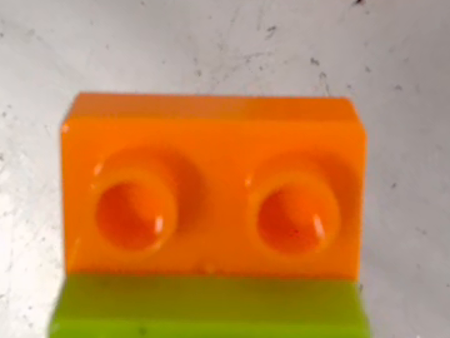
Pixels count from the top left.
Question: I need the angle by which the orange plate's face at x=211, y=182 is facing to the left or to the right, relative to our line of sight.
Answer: 1 degree to the left

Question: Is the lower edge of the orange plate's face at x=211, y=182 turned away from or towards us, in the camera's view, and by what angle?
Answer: 9 degrees away from us

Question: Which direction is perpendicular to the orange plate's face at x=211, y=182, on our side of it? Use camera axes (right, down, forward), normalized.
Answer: [0.00, 0.14, -0.99]

